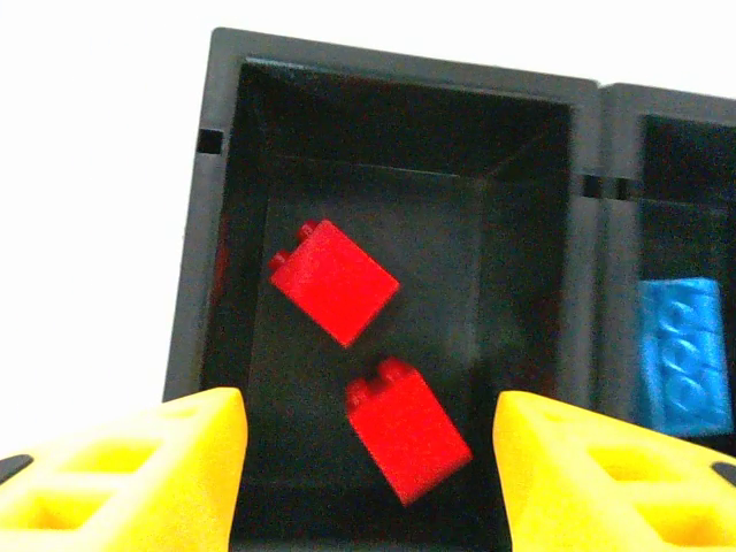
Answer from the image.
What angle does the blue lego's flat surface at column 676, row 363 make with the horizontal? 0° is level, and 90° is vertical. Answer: 5°
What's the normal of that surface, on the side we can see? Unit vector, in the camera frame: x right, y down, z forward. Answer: [0.00, -0.10, -1.00]
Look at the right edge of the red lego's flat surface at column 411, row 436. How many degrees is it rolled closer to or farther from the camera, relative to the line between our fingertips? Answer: 5° farther
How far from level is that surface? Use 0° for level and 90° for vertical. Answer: 1°
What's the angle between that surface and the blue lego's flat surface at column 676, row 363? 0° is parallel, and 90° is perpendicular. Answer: 4°
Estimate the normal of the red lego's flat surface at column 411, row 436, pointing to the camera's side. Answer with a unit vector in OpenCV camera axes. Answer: [0.07, -0.11, -0.99]
